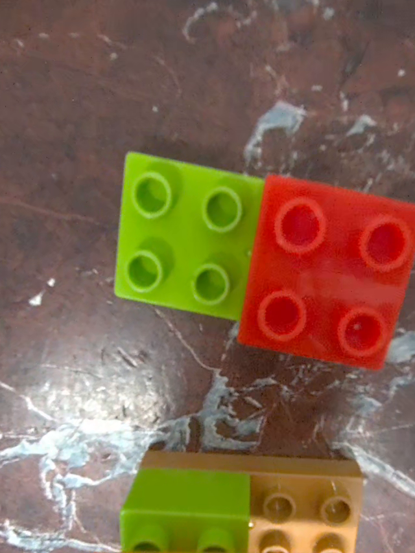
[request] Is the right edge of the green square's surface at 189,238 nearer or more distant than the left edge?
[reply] Nearer
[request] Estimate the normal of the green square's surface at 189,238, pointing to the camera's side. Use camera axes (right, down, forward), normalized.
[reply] x=-0.14, y=0.13, z=-0.98
